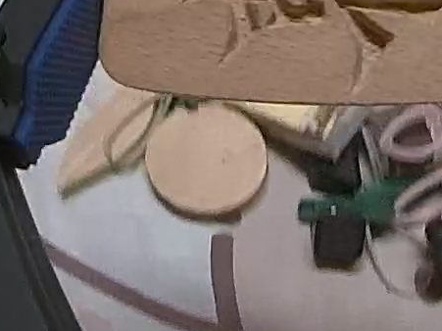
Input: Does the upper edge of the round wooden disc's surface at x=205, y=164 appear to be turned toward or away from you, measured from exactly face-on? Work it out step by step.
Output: Normal (right, down, forward): [-0.10, -0.27, -0.96]
Result: Away
